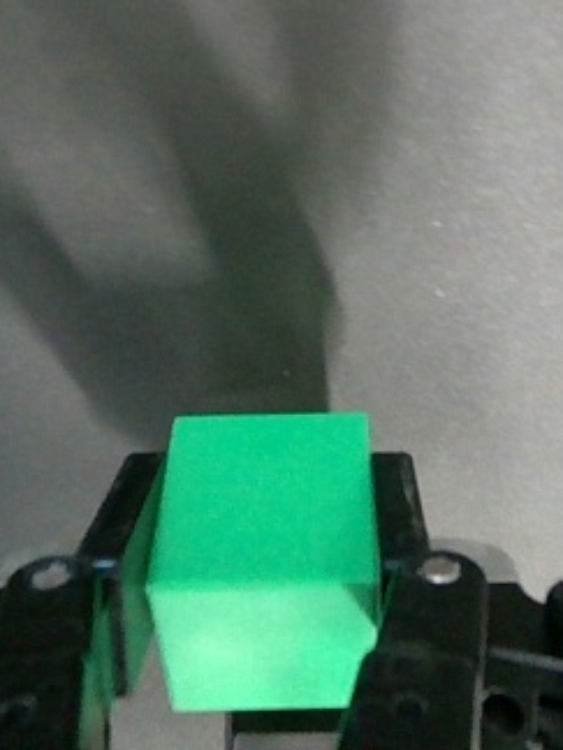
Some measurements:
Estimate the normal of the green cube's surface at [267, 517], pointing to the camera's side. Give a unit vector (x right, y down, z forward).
[-0.02, -0.69, -0.72]
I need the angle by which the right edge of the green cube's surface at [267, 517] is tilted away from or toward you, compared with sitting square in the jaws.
2 degrees away
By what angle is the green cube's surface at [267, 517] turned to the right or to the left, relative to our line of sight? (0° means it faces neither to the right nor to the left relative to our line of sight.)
2 degrees left
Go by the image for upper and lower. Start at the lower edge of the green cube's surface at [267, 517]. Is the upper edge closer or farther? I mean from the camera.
Farther
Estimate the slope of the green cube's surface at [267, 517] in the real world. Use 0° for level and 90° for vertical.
86 degrees
